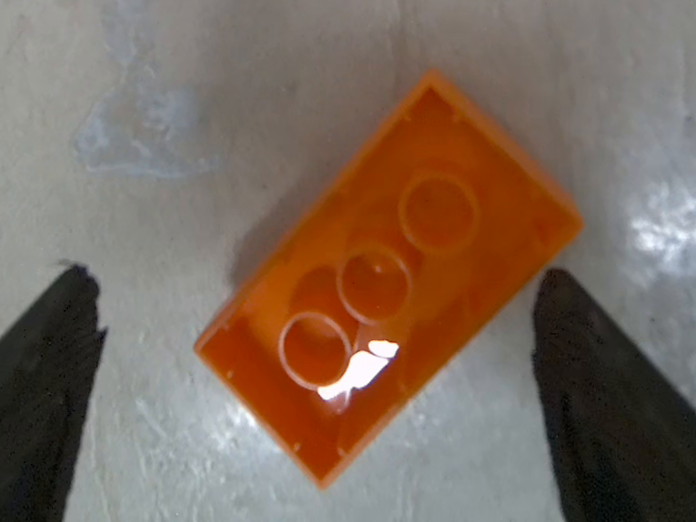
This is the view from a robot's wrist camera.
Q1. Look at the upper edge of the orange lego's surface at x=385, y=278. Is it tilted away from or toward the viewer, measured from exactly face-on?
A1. Toward the viewer.

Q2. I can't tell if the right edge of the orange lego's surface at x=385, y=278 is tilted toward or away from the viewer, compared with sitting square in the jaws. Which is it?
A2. Toward the viewer.

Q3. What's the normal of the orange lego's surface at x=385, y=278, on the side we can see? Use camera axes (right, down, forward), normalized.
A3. x=-0.24, y=0.42, z=-0.87

